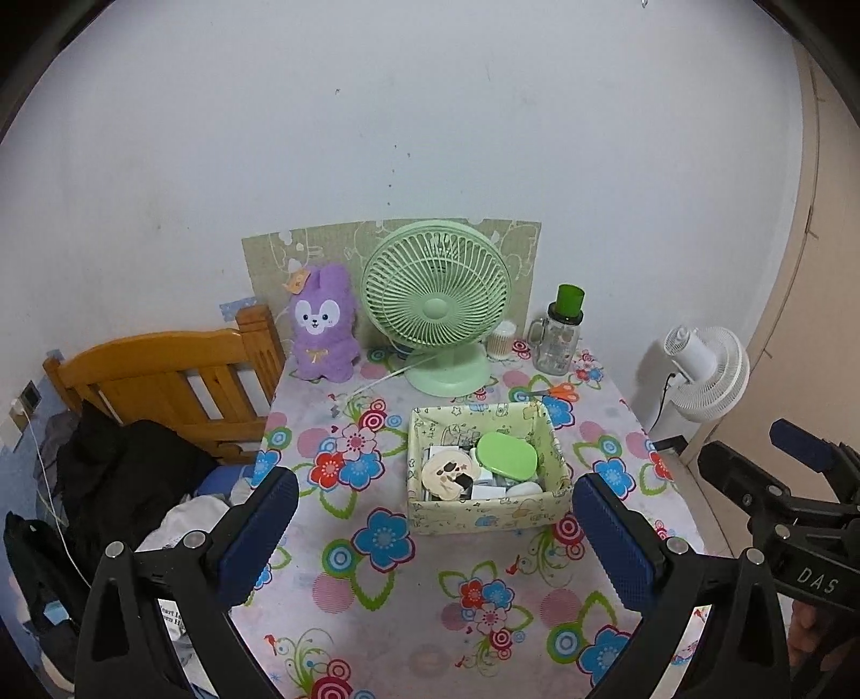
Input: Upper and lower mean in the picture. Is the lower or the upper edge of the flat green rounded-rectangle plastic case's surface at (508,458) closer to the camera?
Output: the lower edge
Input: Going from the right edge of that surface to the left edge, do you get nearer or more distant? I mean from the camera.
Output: nearer
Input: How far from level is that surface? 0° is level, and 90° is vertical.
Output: 9 deg
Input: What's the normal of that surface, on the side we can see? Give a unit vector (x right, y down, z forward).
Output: [0.15, -0.77, -0.62]
